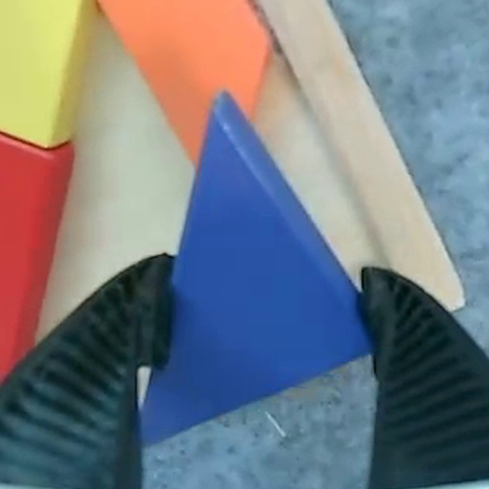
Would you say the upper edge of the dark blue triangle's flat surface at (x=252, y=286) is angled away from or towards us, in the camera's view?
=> Towards.
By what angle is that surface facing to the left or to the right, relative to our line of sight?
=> Left by 15°.
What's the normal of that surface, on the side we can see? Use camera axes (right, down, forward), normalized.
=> [-0.23, 0.45, -0.86]
